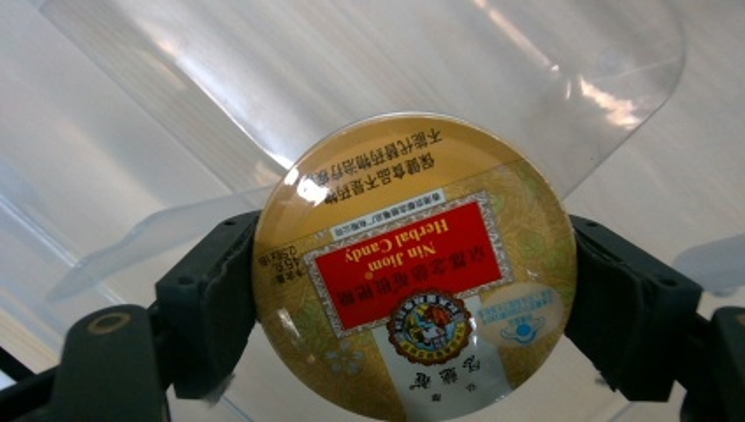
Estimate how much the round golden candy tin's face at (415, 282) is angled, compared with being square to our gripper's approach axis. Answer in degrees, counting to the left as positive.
2
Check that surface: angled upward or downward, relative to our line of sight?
Downward
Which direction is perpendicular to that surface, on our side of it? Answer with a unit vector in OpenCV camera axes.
(-0.03, 0.15, -0.99)
